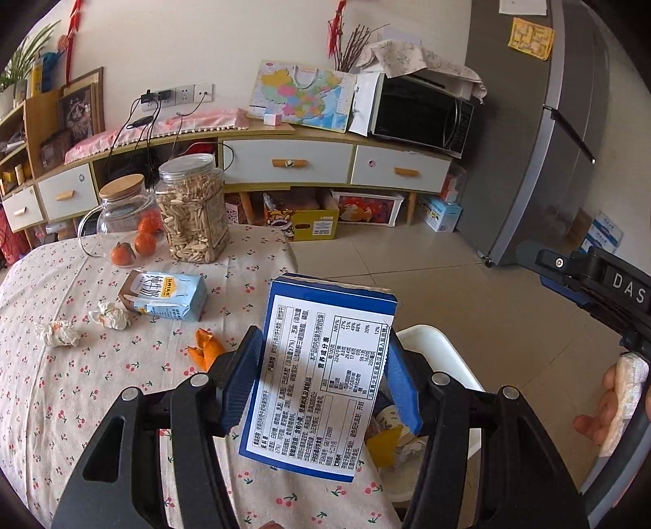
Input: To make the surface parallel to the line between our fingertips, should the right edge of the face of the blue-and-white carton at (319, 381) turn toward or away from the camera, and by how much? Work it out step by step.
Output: Normal (right, down, forward): [-0.06, -0.31, -0.95]
Line between the fingertips: [1.00, 0.01, 0.03]
Result: turn it 5° away from the camera
